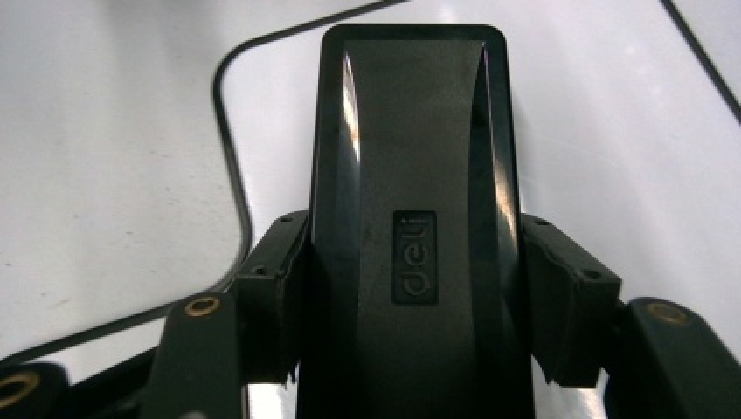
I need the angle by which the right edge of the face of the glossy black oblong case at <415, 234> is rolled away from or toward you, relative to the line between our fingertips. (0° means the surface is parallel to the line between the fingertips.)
4° toward me
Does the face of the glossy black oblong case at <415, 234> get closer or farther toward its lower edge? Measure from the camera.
Closer
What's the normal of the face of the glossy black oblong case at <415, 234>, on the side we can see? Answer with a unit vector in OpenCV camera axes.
x=-0.05, y=-0.24, z=-0.97
